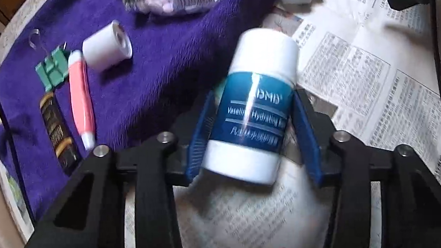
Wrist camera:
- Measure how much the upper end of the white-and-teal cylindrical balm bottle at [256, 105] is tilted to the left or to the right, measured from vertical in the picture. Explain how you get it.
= Ends: upper [273, 30]; lower [237, 179]
Result: 13° right
